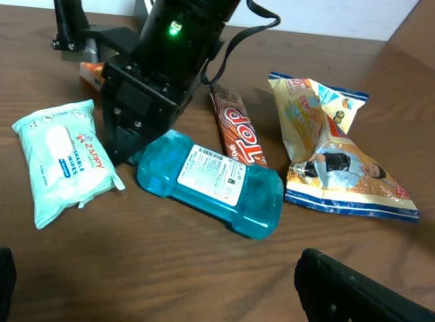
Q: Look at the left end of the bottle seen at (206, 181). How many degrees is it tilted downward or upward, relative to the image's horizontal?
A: upward by 24 degrees
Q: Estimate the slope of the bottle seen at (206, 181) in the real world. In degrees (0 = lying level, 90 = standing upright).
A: 3 degrees
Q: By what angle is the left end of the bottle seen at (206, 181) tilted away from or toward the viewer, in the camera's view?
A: away from the viewer by 1 degree
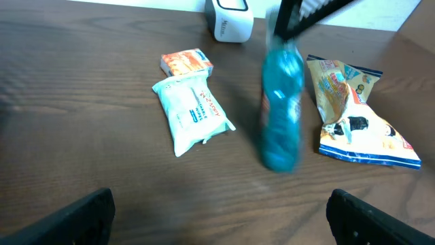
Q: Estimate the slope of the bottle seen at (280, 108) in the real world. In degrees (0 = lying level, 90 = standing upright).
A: 65 degrees
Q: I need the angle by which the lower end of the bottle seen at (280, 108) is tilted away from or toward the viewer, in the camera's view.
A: away from the viewer by 27 degrees
